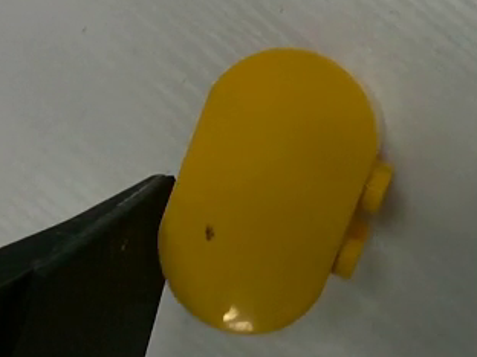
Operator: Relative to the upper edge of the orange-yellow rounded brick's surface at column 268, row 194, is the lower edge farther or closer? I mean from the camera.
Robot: Farther.
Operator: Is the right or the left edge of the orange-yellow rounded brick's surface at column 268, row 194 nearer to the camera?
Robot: Right.
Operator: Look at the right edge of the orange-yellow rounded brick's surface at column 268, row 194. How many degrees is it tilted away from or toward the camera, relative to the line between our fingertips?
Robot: 5 degrees toward.
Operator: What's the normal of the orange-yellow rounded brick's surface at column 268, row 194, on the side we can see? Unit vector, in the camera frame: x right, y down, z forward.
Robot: x=-0.28, y=0.15, z=-0.95
